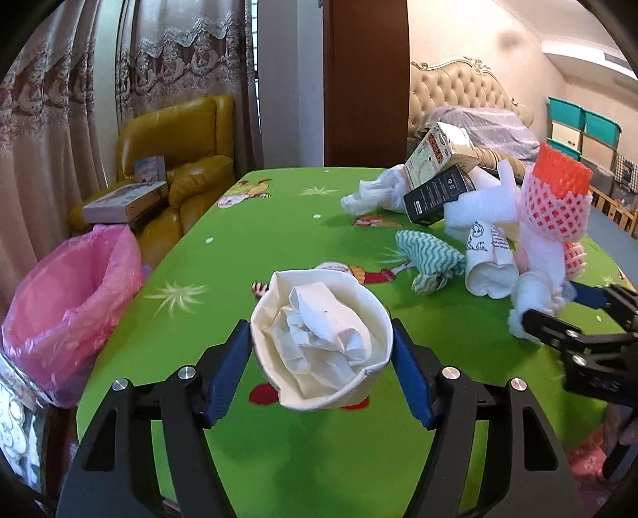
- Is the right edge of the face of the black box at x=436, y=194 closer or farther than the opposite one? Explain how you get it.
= Normal (right, down, forward): (-0.85, -0.06, -0.53)
Result: Closer
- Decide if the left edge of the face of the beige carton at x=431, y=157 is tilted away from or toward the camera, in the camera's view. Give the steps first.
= Normal (right, down, forward): (-0.98, 0.09, -0.17)
Result: Away from the camera
